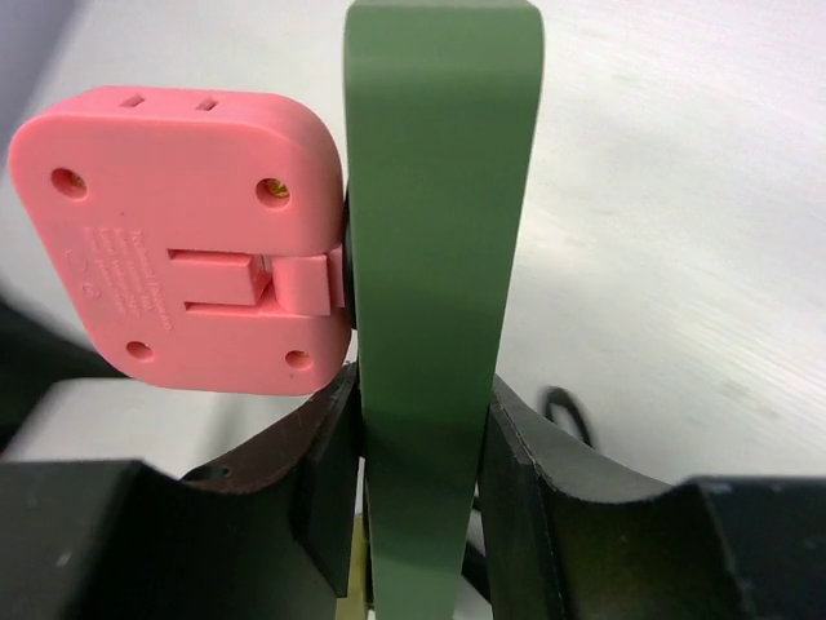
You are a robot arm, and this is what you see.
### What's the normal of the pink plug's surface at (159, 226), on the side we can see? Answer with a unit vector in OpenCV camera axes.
(-0.01, 0.58, -0.81)

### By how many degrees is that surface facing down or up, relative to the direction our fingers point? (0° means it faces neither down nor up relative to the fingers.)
Up by 14 degrees

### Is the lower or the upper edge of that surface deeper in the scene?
The lower edge

